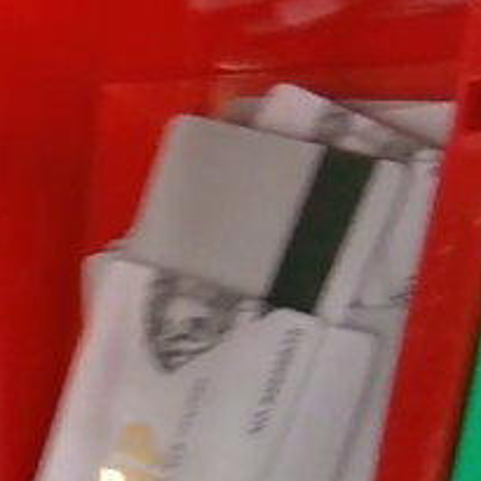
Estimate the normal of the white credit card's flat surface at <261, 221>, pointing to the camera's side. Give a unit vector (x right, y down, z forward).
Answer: [-0.33, -0.14, -0.93]
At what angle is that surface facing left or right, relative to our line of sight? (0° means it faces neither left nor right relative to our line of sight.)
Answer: 19 degrees left
